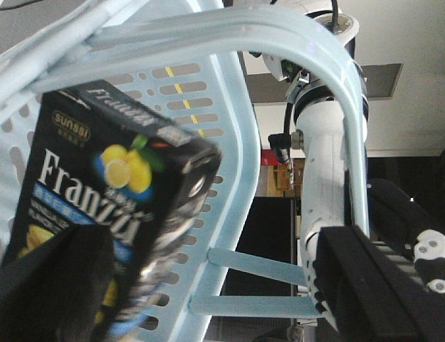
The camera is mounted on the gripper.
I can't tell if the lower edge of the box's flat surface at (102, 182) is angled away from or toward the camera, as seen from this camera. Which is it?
Away
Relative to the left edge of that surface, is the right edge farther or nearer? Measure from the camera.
Nearer
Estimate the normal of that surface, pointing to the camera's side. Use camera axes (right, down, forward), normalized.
(-0.41, 0.22, -0.88)
